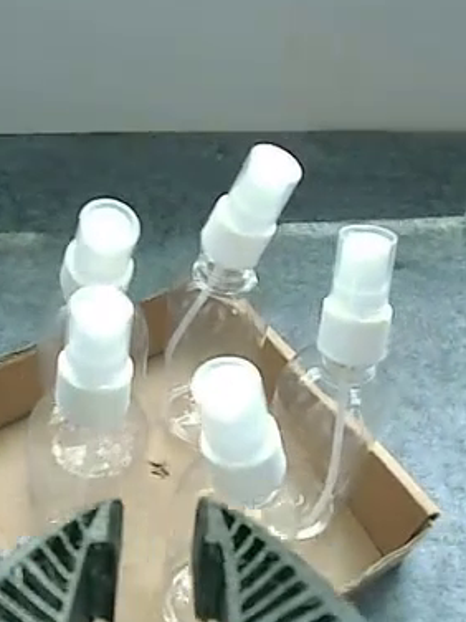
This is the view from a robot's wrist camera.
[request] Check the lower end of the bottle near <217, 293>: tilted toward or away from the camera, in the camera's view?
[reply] away
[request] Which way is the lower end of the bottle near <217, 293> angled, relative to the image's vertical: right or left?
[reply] left
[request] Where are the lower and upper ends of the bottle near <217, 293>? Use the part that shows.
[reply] <160, 431> and <277, 146>
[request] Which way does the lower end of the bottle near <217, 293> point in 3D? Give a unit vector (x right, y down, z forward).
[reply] [-0.27, 0.60, 0.75]
